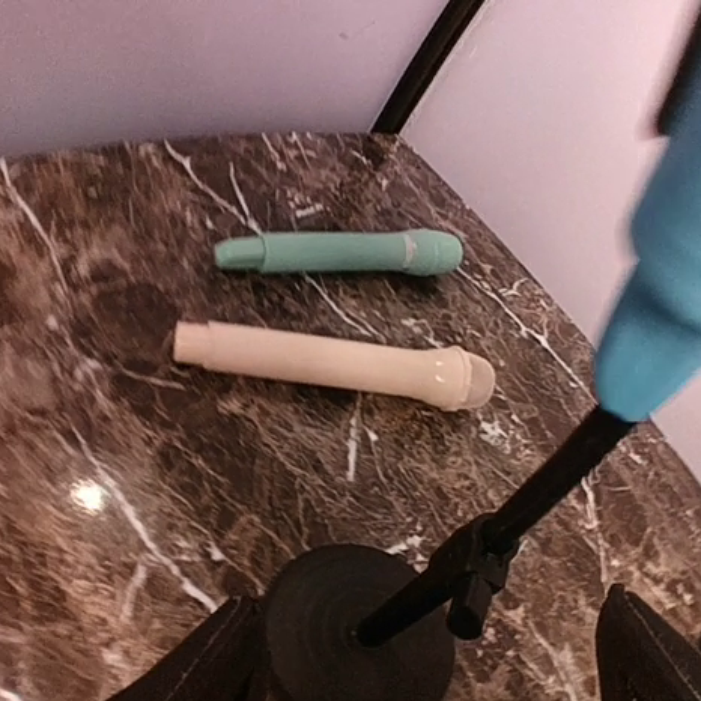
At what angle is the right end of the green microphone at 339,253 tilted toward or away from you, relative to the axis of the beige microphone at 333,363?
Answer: away from me by 13°
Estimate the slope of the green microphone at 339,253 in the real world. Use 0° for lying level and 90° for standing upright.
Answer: 4°
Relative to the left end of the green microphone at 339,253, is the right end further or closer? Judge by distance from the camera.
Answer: further
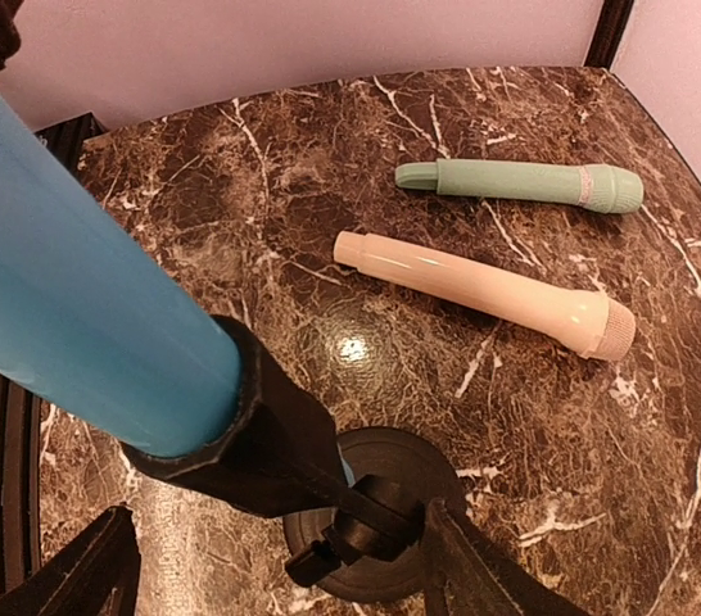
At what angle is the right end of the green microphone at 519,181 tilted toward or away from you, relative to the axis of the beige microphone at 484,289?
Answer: away from me by 13°
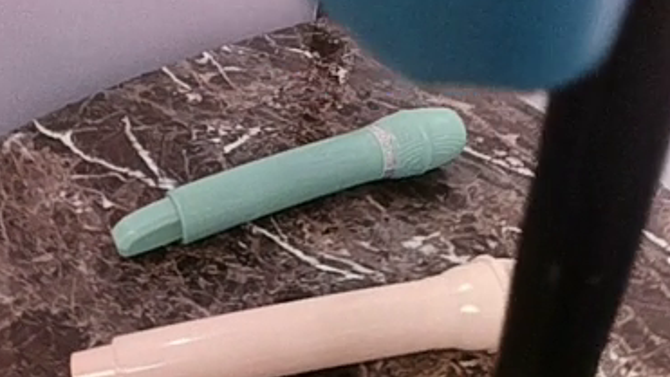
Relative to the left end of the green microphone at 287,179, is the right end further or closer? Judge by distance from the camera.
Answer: further
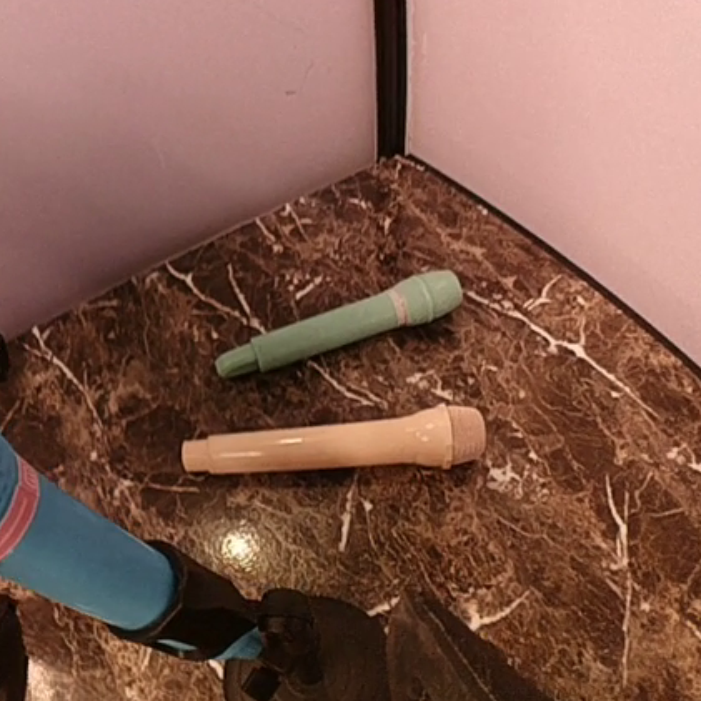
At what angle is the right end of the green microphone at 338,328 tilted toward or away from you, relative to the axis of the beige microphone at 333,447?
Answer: away from me by 11°
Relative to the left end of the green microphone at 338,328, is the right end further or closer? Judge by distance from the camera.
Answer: further
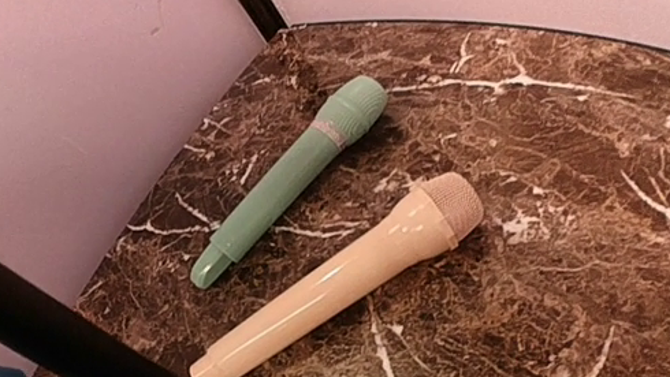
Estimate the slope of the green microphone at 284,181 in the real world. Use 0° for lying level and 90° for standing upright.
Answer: 5°
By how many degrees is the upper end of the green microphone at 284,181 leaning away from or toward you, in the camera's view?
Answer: away from me by 8°
